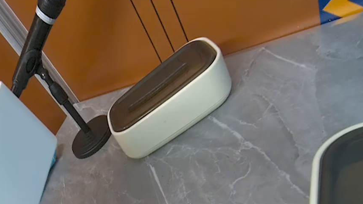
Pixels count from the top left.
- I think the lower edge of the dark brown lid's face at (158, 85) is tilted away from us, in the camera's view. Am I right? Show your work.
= Normal (right, down, forward): (-0.42, -0.75, -0.52)
Result: no
